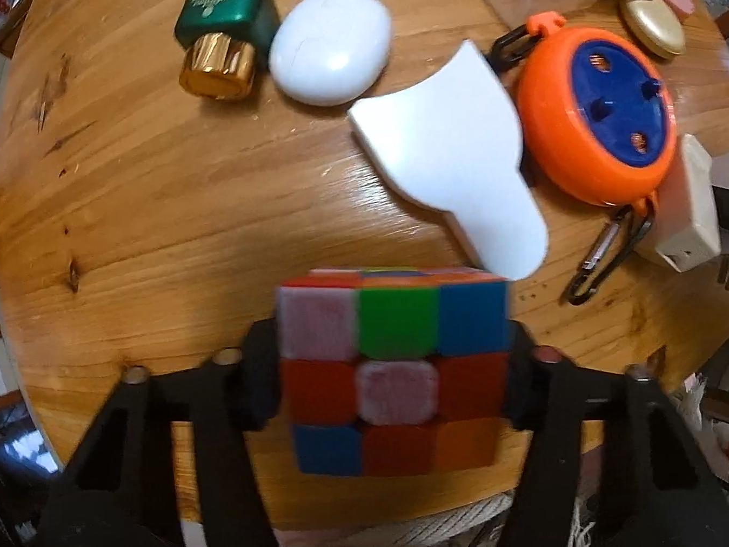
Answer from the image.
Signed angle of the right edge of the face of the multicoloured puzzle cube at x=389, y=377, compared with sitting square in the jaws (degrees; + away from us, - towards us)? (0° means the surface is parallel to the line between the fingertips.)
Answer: 1
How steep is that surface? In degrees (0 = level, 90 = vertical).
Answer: 3 degrees.
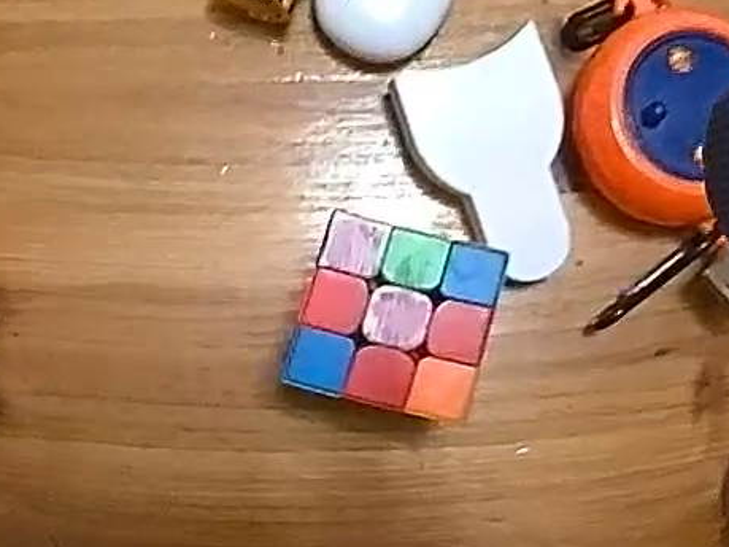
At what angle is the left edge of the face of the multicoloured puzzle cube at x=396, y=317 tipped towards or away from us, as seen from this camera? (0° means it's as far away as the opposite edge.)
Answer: Towards us by 6 degrees.
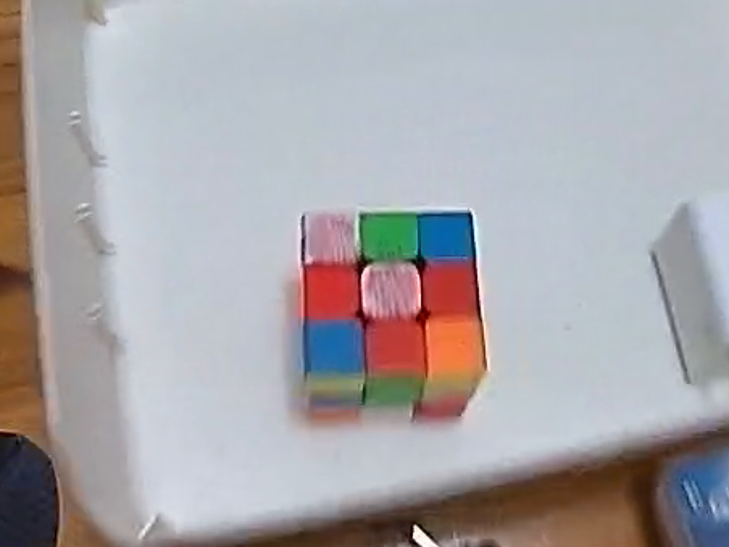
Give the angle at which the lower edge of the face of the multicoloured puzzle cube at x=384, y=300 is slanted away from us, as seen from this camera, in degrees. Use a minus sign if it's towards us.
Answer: -21
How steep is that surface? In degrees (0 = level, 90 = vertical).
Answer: 1 degree.
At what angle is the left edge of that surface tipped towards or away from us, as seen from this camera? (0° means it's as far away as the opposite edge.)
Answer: Towards us by 4 degrees.
